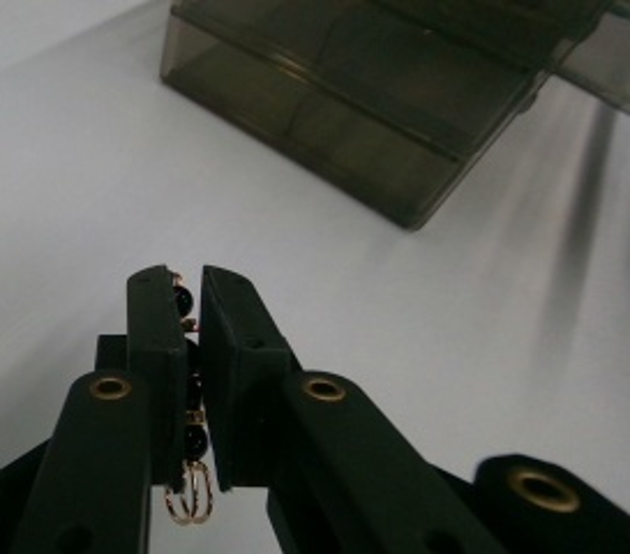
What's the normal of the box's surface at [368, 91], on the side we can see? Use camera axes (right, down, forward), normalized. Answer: [-0.41, 0.57, -0.71]
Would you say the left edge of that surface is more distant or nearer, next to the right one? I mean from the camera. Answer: more distant
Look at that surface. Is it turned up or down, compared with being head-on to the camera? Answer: down
